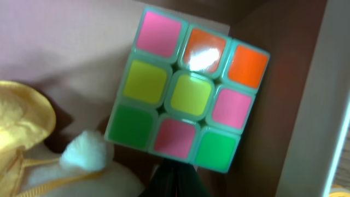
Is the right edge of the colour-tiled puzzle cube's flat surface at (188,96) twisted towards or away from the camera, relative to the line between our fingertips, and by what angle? away by 5 degrees
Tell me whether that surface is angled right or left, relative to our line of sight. right
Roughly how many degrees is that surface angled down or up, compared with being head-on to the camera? down by 7 degrees
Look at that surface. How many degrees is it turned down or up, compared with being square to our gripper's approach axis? up by 17 degrees
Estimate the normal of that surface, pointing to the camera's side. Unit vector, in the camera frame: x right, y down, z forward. [0.09, 0.14, -0.99]
